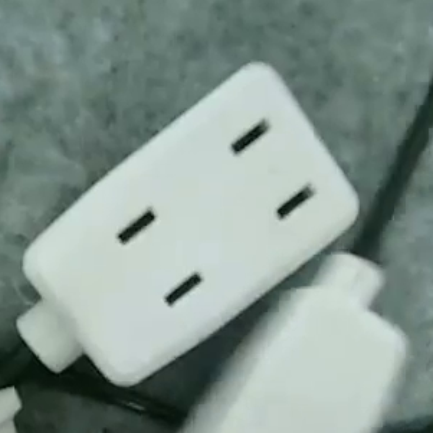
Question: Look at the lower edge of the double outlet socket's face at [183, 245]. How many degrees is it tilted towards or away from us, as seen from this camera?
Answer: Away from us by 5°

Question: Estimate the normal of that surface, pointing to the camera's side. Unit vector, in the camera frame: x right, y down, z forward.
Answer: (0.13, 0.04, -0.99)

